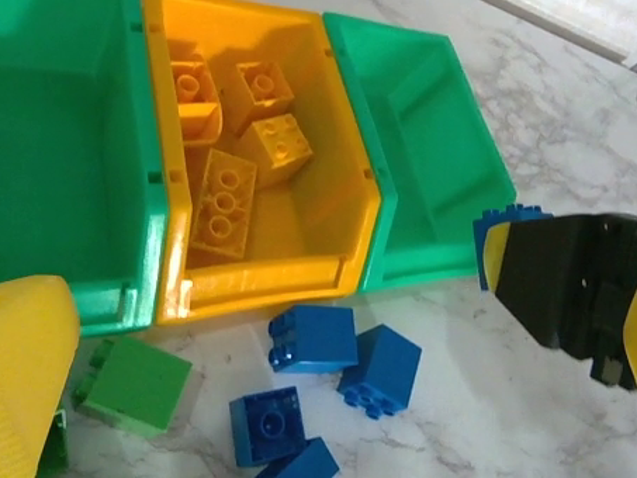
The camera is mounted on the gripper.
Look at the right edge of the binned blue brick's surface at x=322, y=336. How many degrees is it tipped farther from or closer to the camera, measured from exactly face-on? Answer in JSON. {"direction": "farther", "degrees": 28}
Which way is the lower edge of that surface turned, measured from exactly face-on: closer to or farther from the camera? Closer.
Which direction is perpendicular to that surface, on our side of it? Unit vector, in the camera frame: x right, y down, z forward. x=0.46, y=-0.34, z=-0.82
